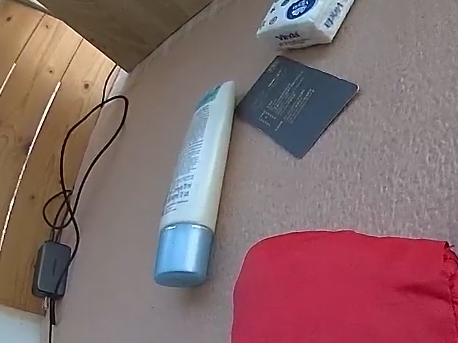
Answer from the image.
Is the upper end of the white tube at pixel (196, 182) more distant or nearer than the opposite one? more distant
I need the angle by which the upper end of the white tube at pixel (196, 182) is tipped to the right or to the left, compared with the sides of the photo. 13 degrees to the right
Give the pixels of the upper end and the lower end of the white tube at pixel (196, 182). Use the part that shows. (224, 79) and (176, 287)
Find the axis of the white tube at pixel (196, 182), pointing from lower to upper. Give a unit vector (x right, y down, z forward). [0.16, -0.86, 0.49]
